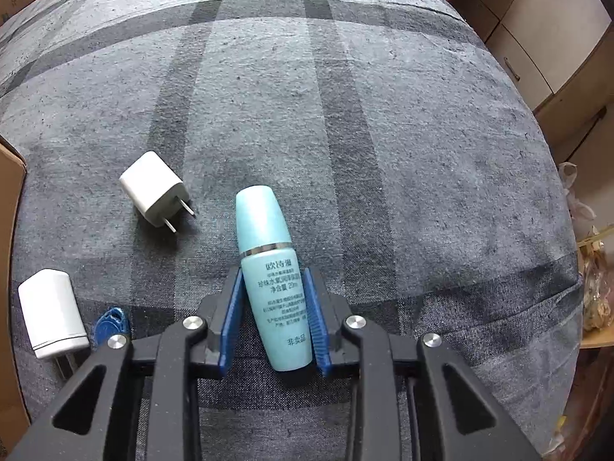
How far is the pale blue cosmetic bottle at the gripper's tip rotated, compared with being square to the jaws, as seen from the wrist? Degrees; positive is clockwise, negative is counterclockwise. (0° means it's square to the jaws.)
-16
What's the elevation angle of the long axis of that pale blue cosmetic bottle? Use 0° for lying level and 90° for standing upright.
1°.
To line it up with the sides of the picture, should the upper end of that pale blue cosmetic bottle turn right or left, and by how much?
Turn it right by 13°.
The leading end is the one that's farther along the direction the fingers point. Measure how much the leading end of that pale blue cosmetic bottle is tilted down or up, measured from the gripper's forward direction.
Up by 55°.
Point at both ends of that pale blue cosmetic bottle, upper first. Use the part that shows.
(250,186) and (292,370)
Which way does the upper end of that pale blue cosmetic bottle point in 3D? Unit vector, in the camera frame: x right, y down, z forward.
[-0.26, -0.94, 0.22]
